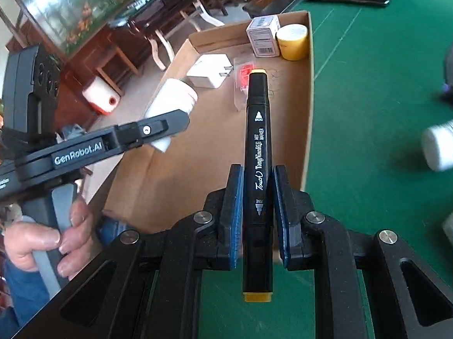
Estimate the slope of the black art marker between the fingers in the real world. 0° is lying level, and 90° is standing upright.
1°

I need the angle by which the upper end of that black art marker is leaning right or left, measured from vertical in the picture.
0°

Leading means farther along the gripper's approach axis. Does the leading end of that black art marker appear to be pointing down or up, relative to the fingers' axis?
up

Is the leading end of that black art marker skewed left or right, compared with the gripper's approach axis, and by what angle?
0°

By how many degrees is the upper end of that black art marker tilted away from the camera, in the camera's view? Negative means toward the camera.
30

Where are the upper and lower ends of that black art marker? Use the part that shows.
(x=258, y=69) and (x=258, y=302)

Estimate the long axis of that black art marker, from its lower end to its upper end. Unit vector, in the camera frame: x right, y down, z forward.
(0.07, -0.89, 0.45)

